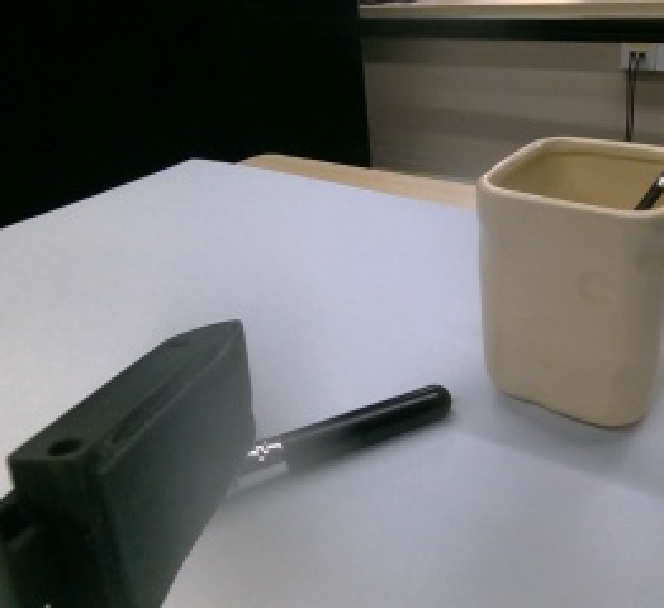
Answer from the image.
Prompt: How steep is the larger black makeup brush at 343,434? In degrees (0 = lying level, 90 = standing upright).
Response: 1 deg.

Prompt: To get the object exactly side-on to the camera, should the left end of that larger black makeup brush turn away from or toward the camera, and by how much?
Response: Turn it away from the camera by 5 deg.

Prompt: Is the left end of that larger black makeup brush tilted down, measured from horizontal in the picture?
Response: Yes.

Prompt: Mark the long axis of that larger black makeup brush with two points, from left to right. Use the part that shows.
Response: 223,475 and 451,397

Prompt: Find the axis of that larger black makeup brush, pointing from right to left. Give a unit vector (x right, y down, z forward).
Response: [-0.96, 0.26, -0.12]

